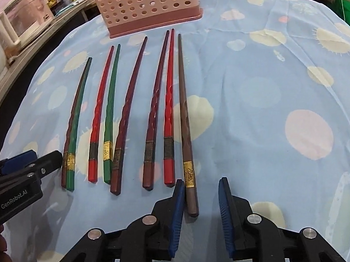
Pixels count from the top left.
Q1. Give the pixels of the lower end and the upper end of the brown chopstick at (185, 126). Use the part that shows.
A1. (194, 219) and (179, 34)

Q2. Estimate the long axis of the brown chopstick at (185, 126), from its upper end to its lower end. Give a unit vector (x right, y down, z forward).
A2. x=0.03, y=0.82, z=-0.57

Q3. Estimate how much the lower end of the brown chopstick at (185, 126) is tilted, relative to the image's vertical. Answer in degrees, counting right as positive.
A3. 4

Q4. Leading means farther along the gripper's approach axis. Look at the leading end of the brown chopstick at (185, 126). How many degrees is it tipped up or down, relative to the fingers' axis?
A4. 44 deg up.

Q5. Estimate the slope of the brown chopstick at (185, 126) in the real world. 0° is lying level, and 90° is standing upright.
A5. 1 deg.

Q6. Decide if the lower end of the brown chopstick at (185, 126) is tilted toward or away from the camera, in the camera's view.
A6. Toward the camera.

